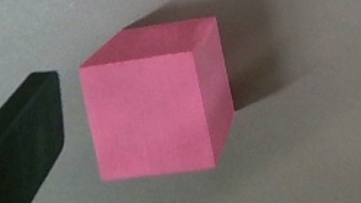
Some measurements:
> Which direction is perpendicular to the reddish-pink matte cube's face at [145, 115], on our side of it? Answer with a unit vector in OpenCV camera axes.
(-0.25, 0.40, -0.88)
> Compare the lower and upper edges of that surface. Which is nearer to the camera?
The upper edge
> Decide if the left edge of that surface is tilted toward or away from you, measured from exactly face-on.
Away from me
